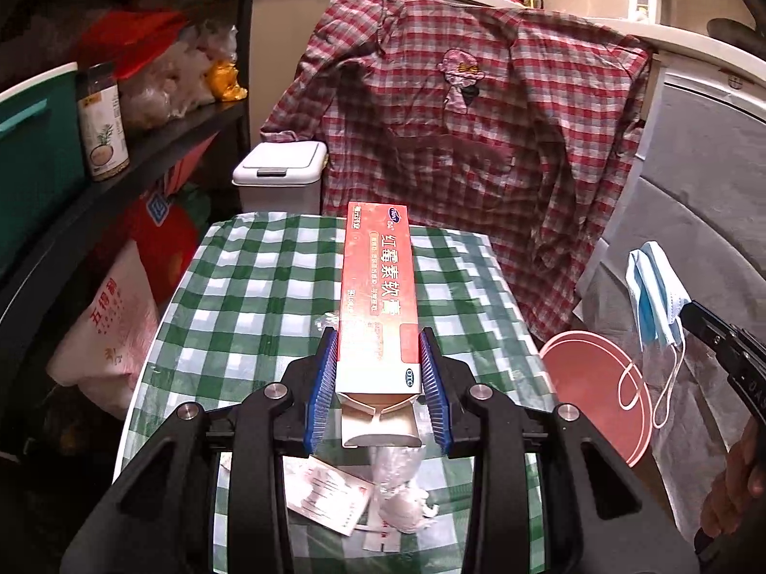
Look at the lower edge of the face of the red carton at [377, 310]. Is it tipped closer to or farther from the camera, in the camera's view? closer
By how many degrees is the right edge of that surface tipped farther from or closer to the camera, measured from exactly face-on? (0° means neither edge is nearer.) farther by 7 degrees
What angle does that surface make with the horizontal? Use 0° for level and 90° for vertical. 14 degrees
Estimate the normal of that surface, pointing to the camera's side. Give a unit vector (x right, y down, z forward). x=0.12, y=-0.52, z=-0.85
